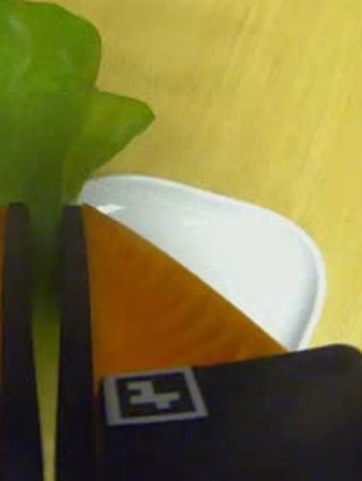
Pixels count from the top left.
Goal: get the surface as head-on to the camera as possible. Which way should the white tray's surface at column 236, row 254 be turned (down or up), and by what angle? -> Turn it down by 5 deg.
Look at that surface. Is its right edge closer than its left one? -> No.
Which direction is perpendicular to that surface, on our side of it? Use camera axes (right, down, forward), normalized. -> [0.10, -0.11, -0.99]
